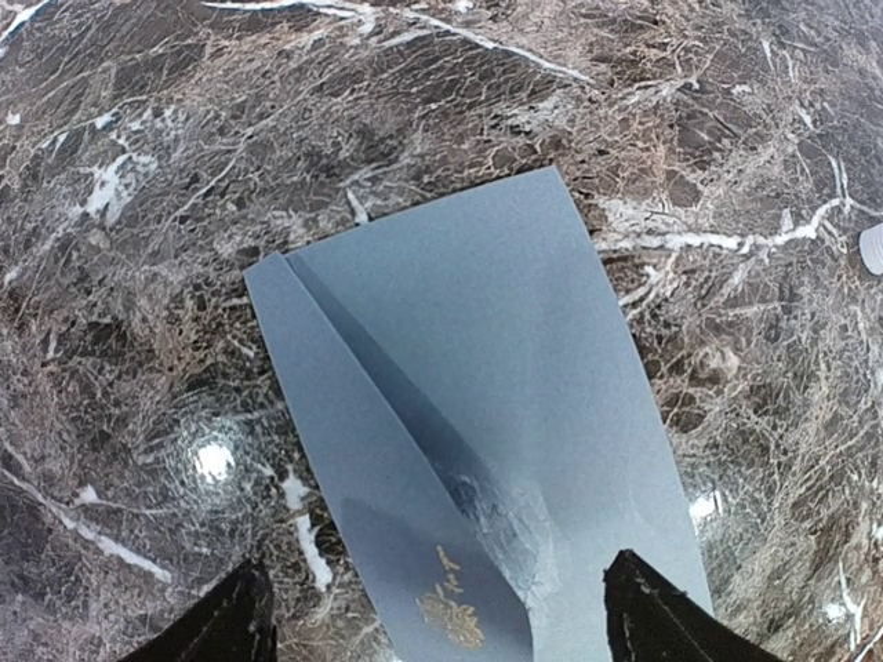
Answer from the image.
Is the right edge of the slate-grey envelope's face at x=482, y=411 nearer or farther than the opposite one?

Farther

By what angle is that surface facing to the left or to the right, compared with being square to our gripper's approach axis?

Right by 7°

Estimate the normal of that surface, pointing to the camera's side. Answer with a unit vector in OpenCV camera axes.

x=0.11, y=-0.14, z=-0.98

